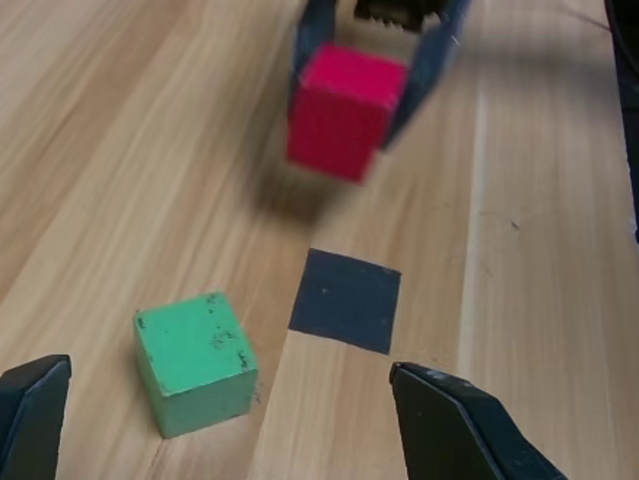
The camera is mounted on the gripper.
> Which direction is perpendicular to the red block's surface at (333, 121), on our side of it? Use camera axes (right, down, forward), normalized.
x=-0.37, y=0.58, z=-0.72
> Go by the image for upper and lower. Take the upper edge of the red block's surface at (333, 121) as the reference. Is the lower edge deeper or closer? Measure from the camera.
Deeper
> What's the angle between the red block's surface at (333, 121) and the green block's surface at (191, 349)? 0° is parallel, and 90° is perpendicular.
86 degrees
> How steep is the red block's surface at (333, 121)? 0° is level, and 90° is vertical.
88 degrees
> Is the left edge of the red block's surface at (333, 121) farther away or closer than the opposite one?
Farther away
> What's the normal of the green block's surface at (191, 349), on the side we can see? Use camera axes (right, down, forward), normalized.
x=0.18, y=-0.66, z=-0.73
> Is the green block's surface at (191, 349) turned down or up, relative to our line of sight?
Up
